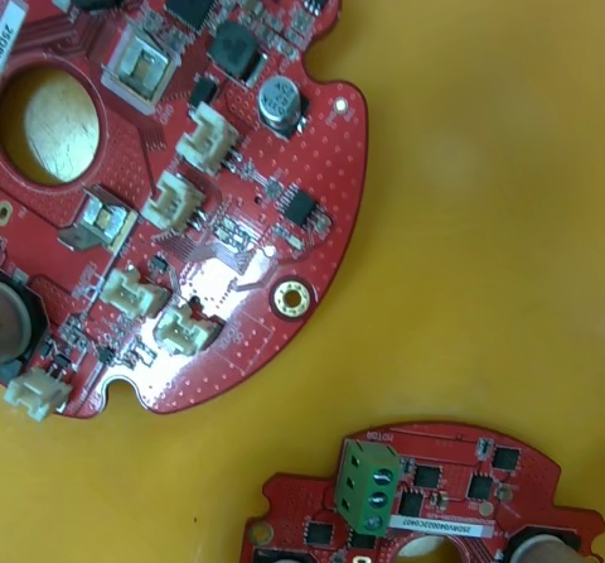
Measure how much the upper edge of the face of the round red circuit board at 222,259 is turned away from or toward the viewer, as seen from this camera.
toward the viewer by 1°
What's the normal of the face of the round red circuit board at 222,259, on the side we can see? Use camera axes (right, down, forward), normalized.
x=-0.06, y=0.06, z=-1.00
